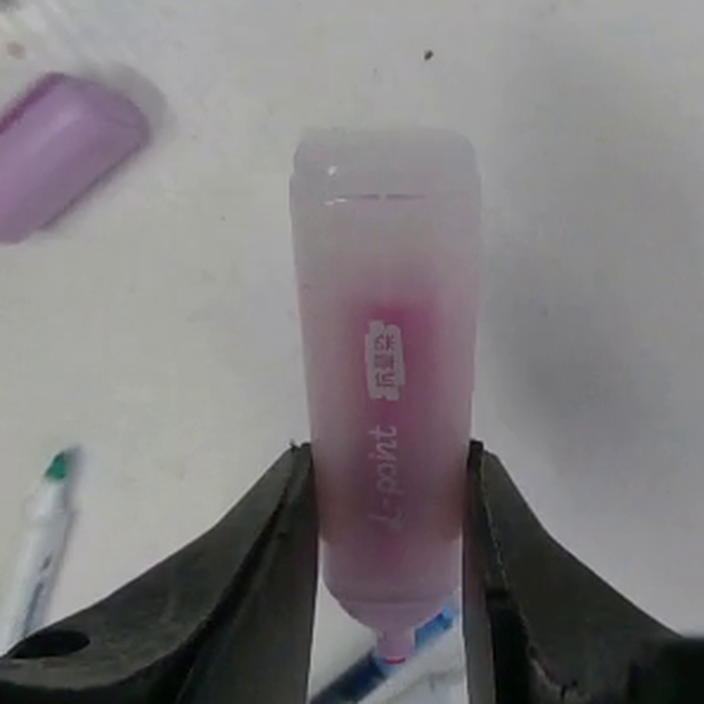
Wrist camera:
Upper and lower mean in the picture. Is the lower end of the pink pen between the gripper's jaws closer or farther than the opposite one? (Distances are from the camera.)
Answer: Farther.
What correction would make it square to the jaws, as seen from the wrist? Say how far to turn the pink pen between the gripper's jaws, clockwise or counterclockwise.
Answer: 0°.
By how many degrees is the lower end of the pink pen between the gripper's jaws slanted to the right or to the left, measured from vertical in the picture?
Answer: 2° right.
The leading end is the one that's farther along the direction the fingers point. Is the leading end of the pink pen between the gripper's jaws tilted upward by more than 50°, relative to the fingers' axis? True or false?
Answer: True.
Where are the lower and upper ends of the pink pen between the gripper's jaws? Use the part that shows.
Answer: (394, 660) and (377, 129)
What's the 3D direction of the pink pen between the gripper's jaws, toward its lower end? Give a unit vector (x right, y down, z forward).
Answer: (0.05, 0.82, 0.56)
